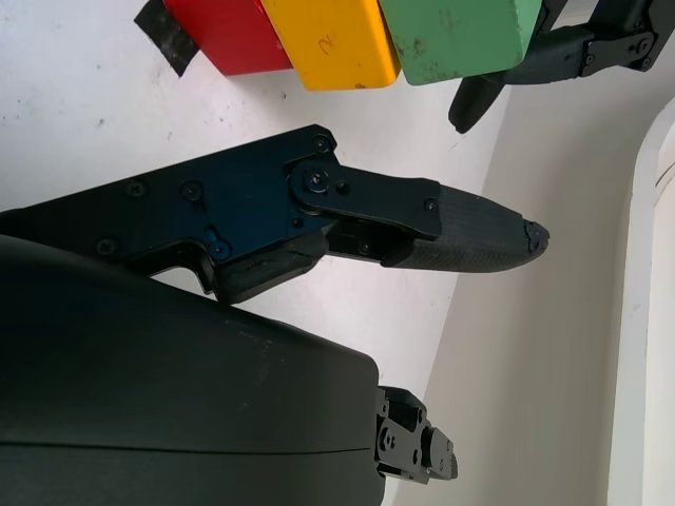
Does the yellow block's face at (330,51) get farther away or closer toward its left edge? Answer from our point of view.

Farther away

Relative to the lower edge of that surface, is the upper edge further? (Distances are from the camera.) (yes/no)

No

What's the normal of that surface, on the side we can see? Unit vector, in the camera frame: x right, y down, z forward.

[-0.33, 0.88, -0.35]

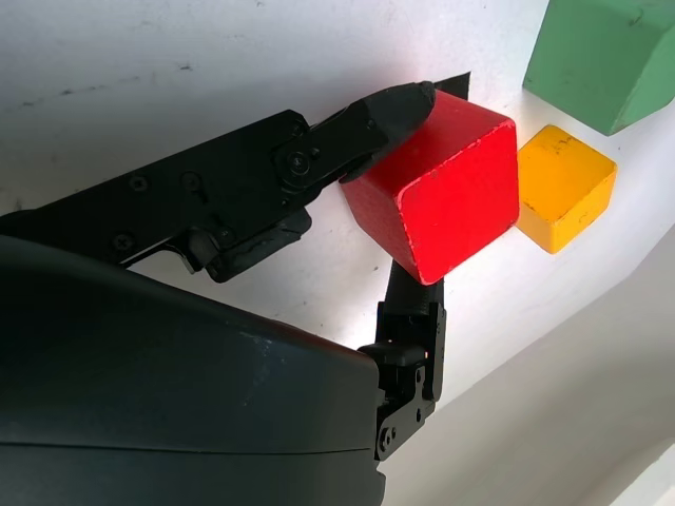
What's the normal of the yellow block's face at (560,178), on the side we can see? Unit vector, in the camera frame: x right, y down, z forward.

[-0.43, -0.31, -0.85]

